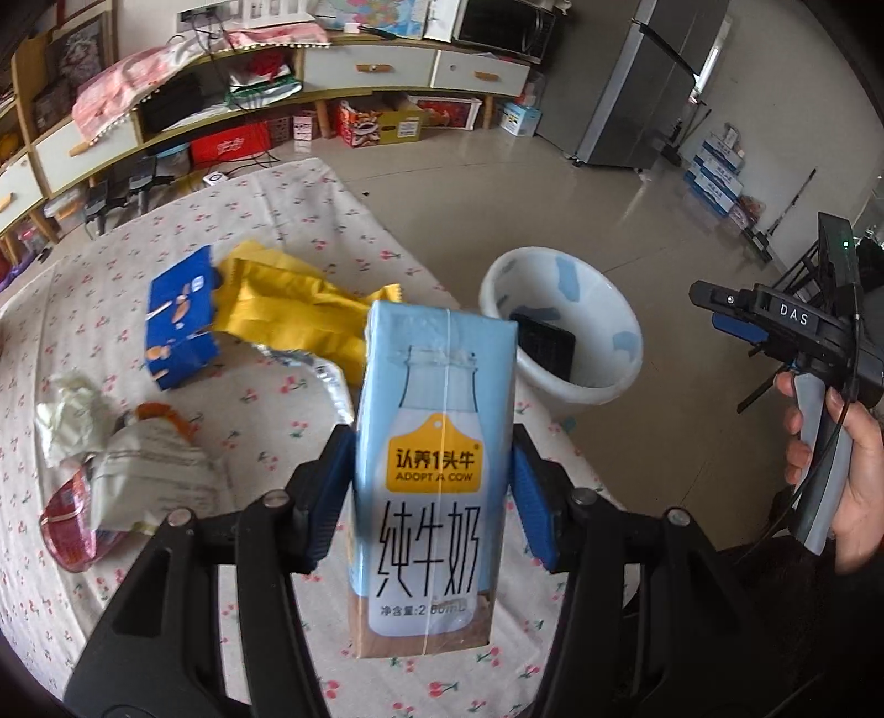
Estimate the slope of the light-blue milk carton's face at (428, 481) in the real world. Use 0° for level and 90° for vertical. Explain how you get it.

Normal (right, down, forward): [0.24, -0.20, -0.95]
Up: [0.22, -0.50, -0.84]
Result: 18 degrees.

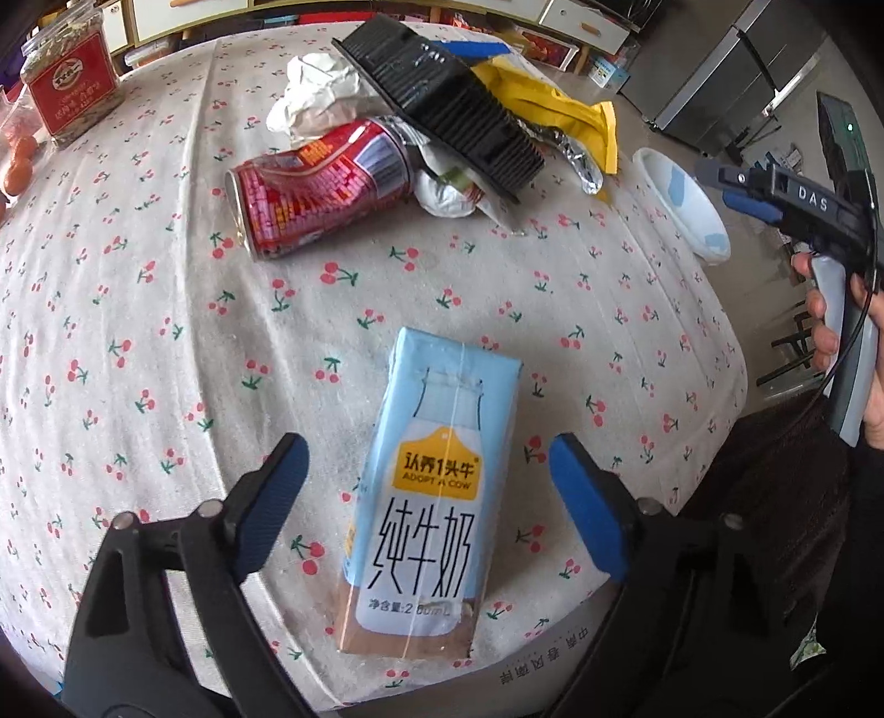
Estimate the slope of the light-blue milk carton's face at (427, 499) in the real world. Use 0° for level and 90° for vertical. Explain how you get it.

Normal (right, down, forward): [0.26, -0.32, -0.91]
Up: [0.28, -0.29, -0.91]
Result: 2 degrees.

